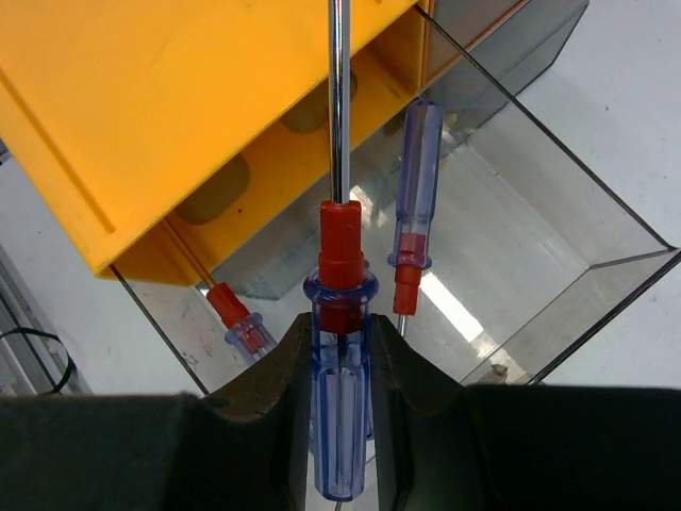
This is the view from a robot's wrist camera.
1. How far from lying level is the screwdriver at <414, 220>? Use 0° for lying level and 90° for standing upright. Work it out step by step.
Ends: upper <426, 98>; lower <401, 335>
Axis, lower to upper (right, down, forward): (0.11, -0.99, 0.03)
Up: (-0.15, -0.15, -0.98)
Result: 6°.
